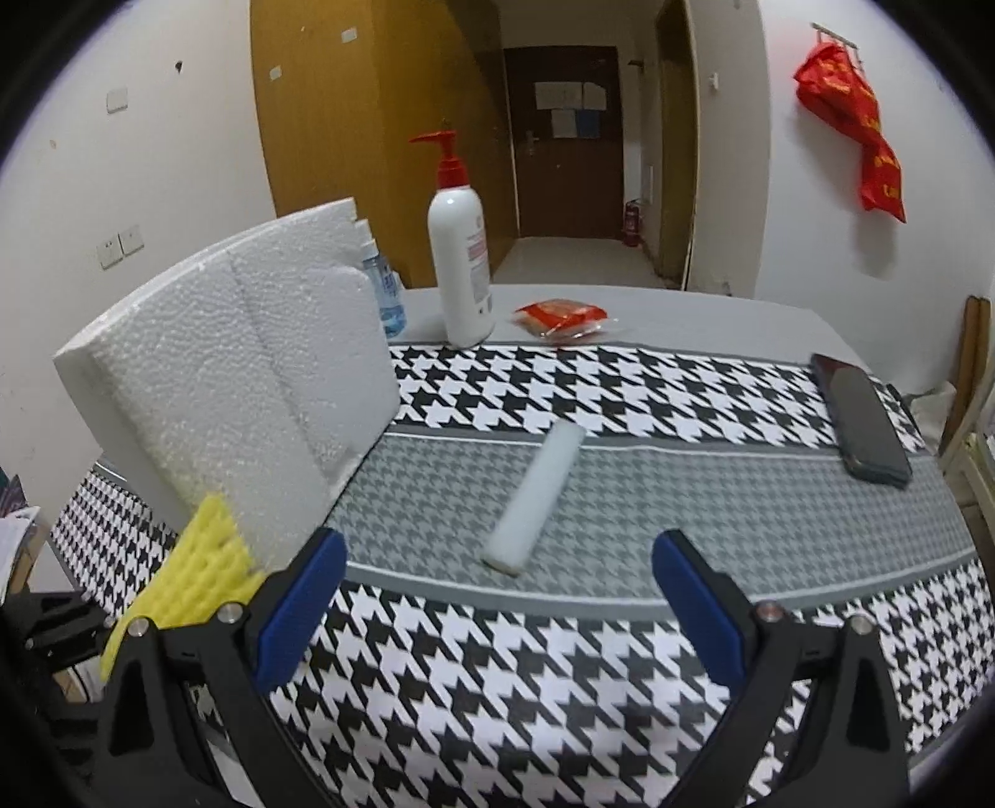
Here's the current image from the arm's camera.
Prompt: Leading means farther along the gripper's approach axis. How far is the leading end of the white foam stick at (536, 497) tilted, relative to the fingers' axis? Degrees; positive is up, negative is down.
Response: 28

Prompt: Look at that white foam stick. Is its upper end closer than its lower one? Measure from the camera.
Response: no

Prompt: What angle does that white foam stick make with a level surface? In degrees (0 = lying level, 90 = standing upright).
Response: 0°

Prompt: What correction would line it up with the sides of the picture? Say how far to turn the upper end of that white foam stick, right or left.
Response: turn it left by 27°

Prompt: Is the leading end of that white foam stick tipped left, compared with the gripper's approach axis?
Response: no

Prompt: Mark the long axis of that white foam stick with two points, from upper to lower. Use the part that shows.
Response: (573, 422) and (497, 570)

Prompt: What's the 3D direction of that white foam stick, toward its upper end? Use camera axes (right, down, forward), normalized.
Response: x=0.43, y=-0.58, z=0.69

